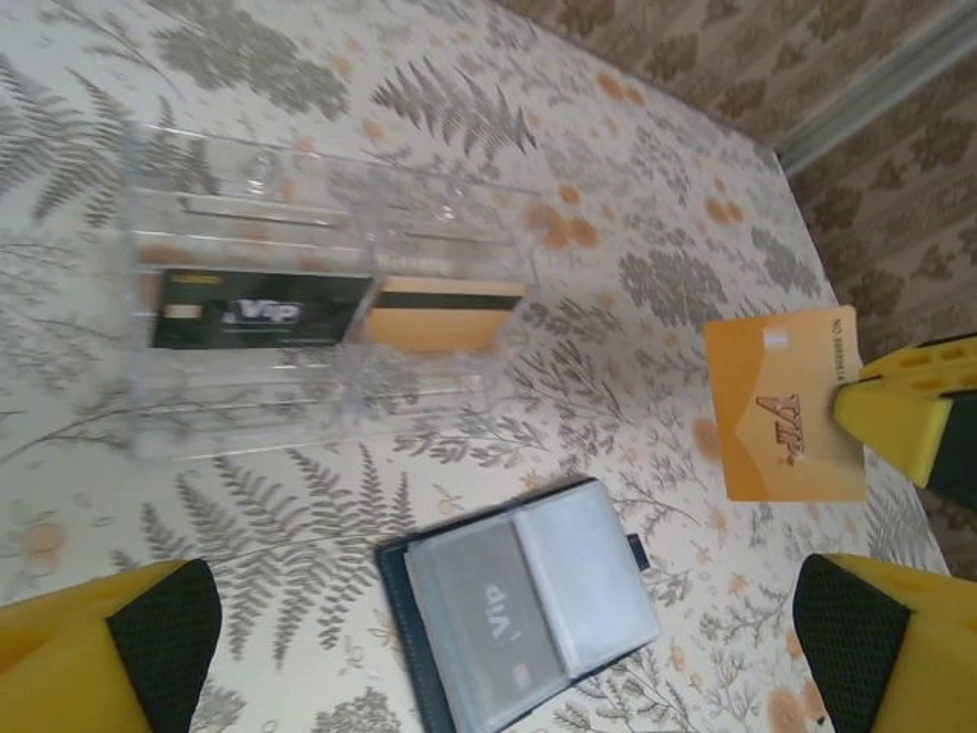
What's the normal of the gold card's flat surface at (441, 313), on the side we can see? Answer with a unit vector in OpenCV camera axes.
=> x=0.35, y=0.83, z=-0.43
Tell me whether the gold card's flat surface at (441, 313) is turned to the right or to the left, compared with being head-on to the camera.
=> to the right
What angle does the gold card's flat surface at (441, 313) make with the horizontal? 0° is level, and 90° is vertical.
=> 80 degrees
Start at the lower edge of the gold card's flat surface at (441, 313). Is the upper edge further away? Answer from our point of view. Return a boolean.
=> false
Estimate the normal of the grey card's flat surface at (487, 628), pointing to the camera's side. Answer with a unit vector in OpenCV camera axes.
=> x=0.50, y=-0.40, z=-0.77
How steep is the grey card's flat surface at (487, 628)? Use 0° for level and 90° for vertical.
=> 2 degrees
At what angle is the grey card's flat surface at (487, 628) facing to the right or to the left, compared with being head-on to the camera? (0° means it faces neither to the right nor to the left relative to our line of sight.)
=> to the right by 30 degrees
